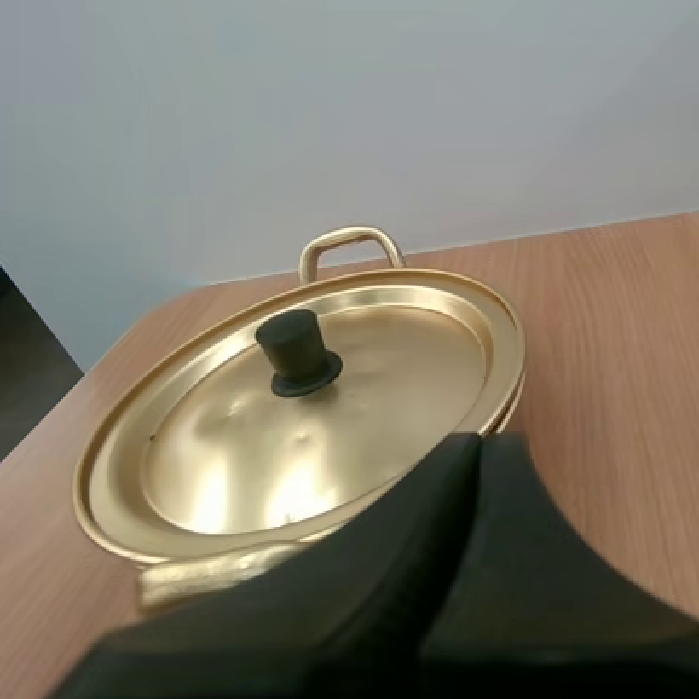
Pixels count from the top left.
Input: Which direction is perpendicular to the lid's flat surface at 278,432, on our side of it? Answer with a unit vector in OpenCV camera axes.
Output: (-0.34, -0.79, -0.50)
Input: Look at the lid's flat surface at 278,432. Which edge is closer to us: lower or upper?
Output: lower
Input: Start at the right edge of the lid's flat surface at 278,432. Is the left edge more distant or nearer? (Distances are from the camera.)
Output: more distant
